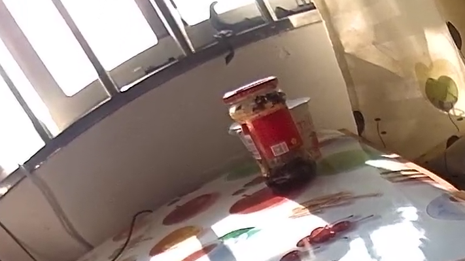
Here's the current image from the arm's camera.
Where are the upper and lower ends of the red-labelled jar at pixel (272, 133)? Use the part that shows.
(250, 83) and (294, 185)
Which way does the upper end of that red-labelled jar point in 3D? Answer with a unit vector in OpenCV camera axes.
x=-0.41, y=-0.91, z=-0.11
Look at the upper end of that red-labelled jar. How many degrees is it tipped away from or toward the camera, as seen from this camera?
9° toward the camera
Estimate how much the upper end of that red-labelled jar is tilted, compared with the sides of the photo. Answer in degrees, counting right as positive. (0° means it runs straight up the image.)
-24
